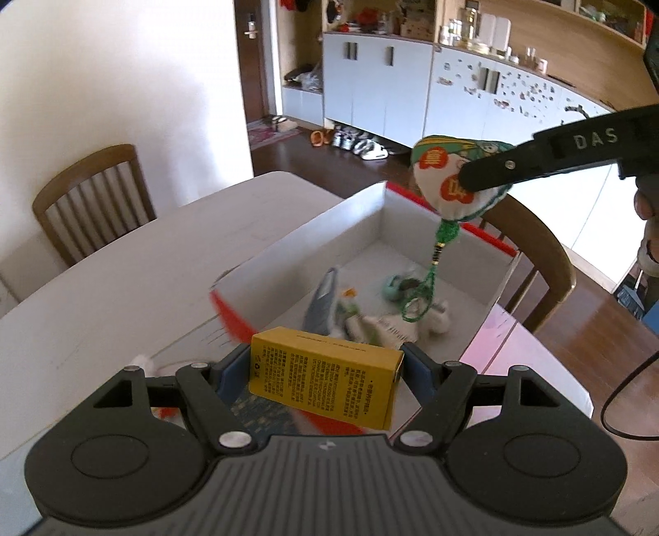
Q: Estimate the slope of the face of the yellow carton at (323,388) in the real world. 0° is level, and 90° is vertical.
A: 47 degrees
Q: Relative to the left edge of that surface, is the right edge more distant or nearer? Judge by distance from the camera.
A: nearer
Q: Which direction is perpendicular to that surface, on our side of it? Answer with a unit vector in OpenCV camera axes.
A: x=-0.38, y=-0.03, z=-0.93
